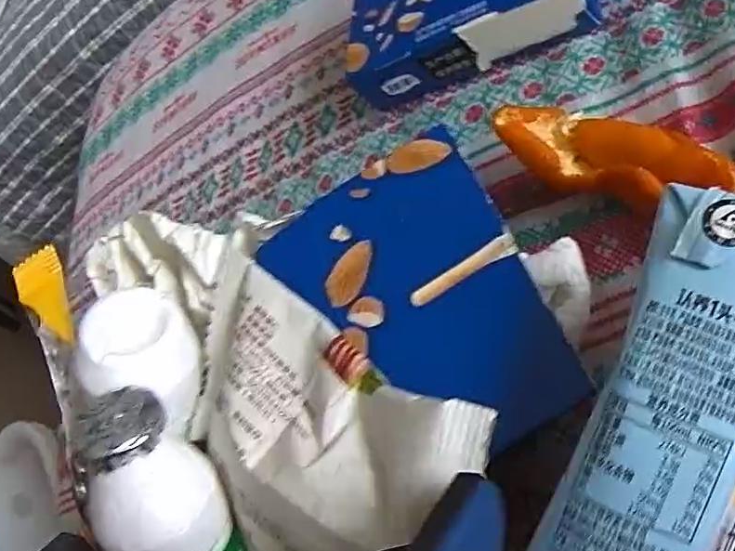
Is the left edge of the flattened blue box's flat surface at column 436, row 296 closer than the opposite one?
No.
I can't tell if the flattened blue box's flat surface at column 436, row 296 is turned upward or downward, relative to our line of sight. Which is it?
Up.
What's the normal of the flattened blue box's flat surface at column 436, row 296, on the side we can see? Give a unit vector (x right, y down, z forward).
[-0.47, -0.46, -0.75]
